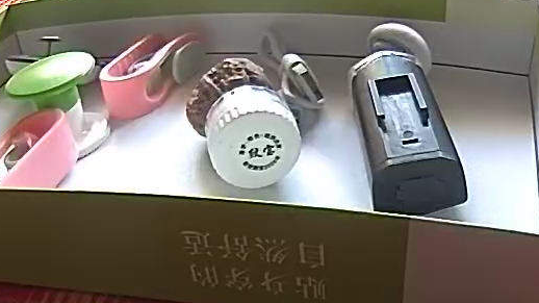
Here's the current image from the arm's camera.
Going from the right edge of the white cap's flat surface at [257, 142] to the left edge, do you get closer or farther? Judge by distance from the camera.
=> Closer
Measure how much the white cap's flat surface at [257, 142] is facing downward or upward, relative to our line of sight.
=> 28 deg down
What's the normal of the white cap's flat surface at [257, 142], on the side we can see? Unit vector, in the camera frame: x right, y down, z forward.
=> [0.16, 0.48, -0.86]
